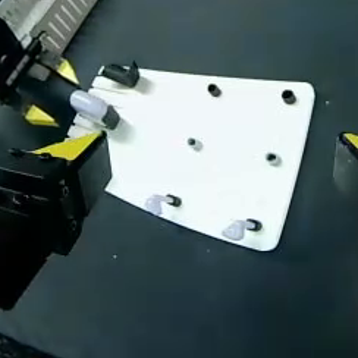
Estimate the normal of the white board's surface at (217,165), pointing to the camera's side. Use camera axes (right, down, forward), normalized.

[-0.50, -0.24, -0.83]

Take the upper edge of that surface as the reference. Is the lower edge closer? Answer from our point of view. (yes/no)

yes

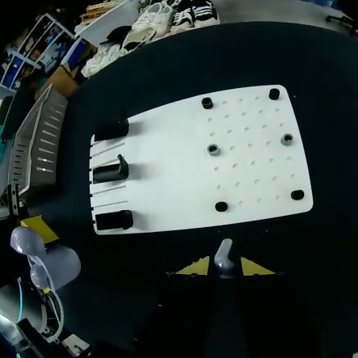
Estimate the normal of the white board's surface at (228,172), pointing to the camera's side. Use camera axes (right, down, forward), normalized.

[-0.37, -0.10, -0.92]

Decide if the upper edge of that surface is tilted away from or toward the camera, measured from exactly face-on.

away from the camera

